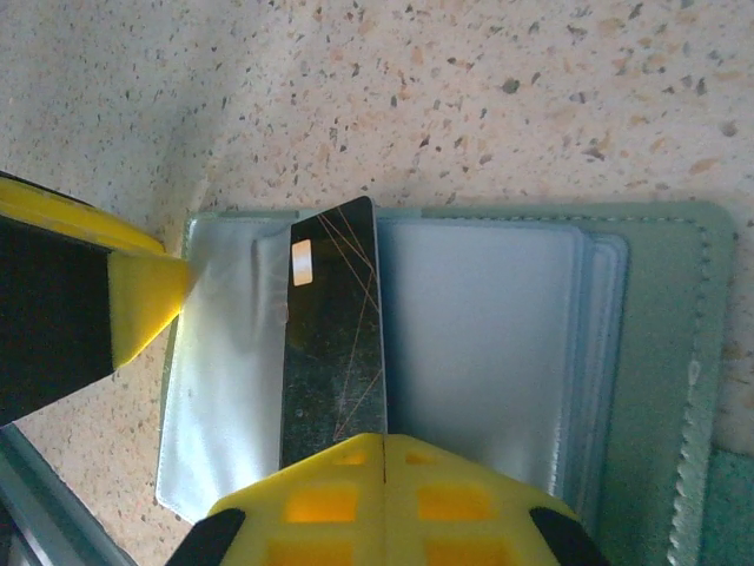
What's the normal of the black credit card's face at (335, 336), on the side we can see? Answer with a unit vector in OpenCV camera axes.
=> [-0.65, -0.07, -0.76]
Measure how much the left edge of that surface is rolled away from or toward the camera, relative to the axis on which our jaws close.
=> Away by 39 degrees
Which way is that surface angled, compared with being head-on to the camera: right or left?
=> Left
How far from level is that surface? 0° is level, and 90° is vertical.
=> 5 degrees
